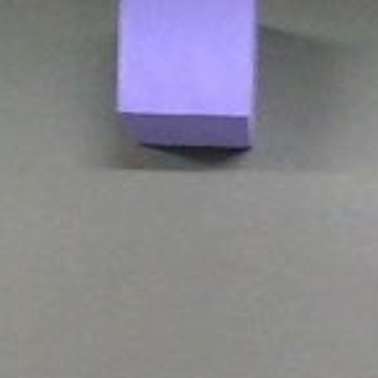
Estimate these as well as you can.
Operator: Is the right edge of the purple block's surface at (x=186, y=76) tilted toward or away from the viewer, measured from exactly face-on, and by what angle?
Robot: toward the viewer by 3 degrees
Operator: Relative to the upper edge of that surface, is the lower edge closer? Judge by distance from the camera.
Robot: yes
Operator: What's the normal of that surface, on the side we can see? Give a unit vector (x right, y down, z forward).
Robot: (-0.05, -0.19, -0.98)
